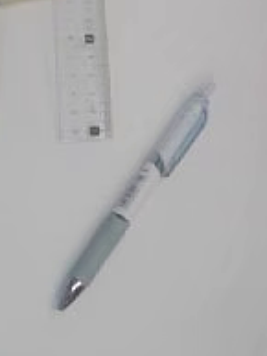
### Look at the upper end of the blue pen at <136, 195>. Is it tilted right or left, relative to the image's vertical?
Right.

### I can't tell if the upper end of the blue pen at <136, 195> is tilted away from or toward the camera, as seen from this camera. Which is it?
Away.

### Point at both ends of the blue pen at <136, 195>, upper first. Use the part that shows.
<214, 86> and <56, 308>

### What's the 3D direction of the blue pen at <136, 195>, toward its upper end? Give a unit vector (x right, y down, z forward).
(0.55, -0.76, 0.33)

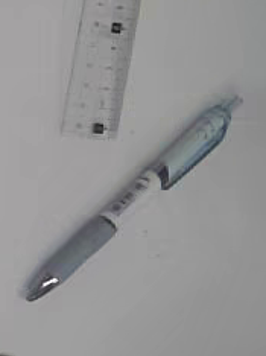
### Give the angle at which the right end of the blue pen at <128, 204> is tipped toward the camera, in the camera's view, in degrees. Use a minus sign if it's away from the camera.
-23

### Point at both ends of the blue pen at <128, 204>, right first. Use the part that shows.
<242, 101> and <25, 296>

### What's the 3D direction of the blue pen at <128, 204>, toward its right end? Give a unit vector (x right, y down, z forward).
(0.65, -0.64, 0.40)

